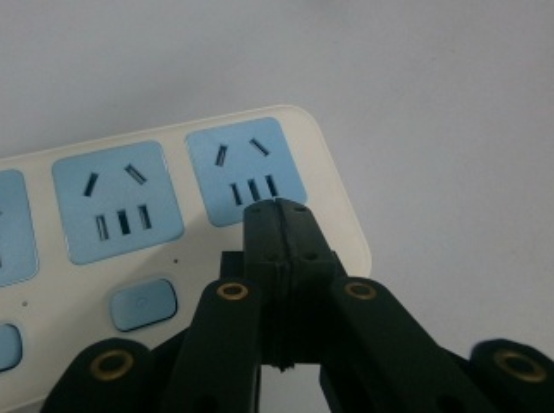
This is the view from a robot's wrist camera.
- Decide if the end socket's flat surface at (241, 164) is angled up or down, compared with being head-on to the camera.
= up
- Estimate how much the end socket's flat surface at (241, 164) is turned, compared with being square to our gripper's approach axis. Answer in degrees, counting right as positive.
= 13
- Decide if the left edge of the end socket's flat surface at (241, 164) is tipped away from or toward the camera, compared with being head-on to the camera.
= toward
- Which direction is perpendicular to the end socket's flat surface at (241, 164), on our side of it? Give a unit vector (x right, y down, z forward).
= x=0.27, y=-0.31, z=-0.91
